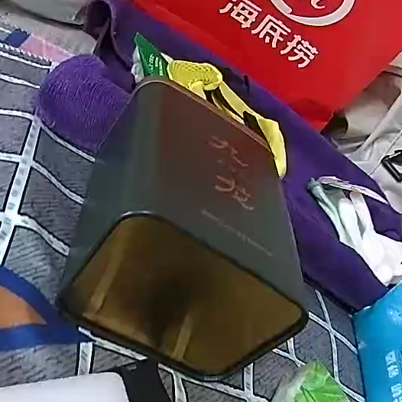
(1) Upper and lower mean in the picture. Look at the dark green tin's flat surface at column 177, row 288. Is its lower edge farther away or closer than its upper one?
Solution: Farther away.
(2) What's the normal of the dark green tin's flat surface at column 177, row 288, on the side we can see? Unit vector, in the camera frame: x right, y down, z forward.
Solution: [-0.01, 0.59, -0.81]
